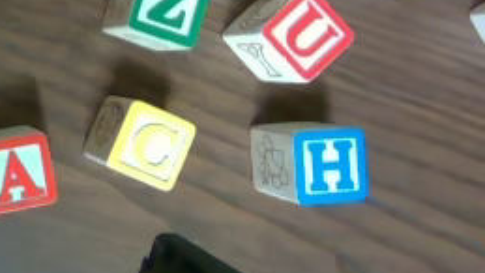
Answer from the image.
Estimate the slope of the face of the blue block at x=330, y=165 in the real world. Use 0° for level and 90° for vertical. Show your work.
Normal (right, down, forward): x=0.52, y=0.10, z=-0.85
Up: x=0.52, y=0.10, z=-0.85
Result: 0°.
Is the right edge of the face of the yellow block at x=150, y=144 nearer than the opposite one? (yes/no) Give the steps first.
Normal (right, down, forward): x=0.52, y=0.11, z=-0.85
Result: No.
